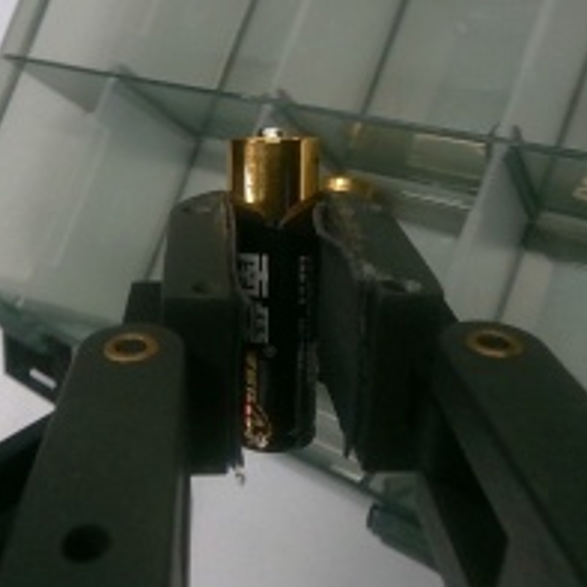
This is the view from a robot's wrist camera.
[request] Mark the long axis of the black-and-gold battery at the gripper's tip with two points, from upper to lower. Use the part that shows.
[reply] <275, 129> and <283, 451>
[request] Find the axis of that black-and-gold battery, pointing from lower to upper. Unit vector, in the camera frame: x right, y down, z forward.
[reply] (-0.02, -0.99, -0.16)
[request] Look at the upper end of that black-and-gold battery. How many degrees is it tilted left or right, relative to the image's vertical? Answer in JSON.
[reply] {"direction": "left", "degrees": 1}
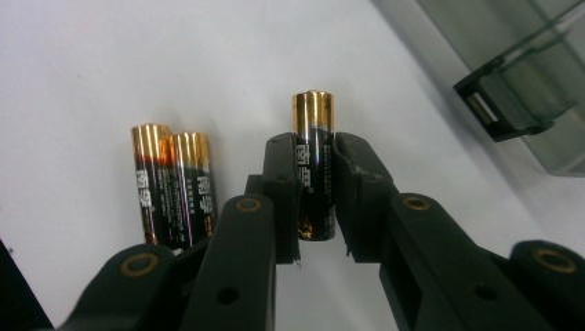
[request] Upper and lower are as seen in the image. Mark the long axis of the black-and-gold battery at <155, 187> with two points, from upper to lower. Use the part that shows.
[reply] <149, 125> and <161, 250>
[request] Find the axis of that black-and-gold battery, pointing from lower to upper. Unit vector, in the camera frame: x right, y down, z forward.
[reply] (-0.11, -0.99, 0.03)
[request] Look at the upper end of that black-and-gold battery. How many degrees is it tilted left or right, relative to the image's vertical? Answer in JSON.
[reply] {"direction": "left", "degrees": 6}
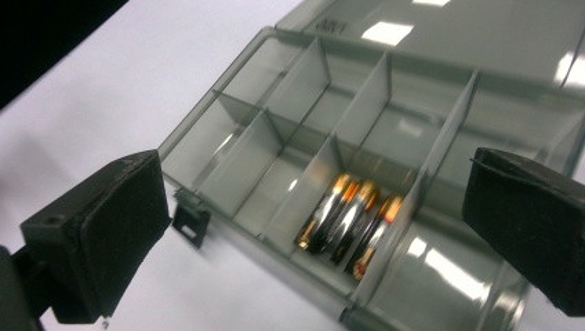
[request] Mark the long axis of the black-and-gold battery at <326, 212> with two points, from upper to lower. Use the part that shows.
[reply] <350, 175> and <302, 249>
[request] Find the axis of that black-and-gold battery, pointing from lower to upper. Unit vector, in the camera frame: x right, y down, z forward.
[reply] (0.56, -0.79, 0.25)
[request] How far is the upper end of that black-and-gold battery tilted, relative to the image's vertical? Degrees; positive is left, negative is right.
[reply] -33
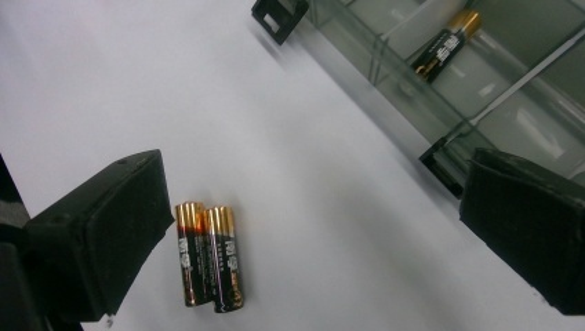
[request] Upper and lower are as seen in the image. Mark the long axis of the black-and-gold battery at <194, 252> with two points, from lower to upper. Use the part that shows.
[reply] <198, 305> and <190, 202>
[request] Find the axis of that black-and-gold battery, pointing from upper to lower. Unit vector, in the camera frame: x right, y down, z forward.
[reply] (0.14, 0.97, -0.22)
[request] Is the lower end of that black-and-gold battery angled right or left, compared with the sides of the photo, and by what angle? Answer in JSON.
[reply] {"direction": "right", "degrees": 4}
